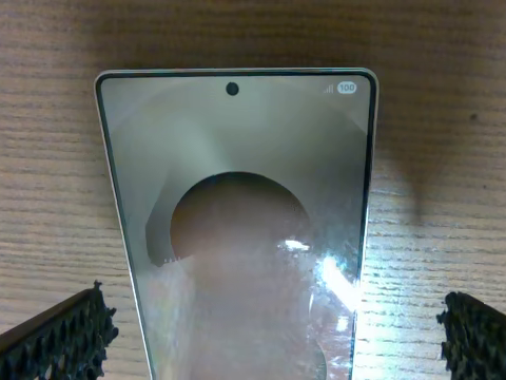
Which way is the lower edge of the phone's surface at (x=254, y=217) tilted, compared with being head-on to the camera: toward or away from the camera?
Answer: away from the camera
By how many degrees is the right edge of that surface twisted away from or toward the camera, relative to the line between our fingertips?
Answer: 1° toward the camera
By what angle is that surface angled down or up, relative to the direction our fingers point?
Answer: 5° up
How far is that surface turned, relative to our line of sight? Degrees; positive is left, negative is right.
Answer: 7
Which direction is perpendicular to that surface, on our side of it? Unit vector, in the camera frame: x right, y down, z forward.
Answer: x=-0.11, y=0.36, z=-0.93
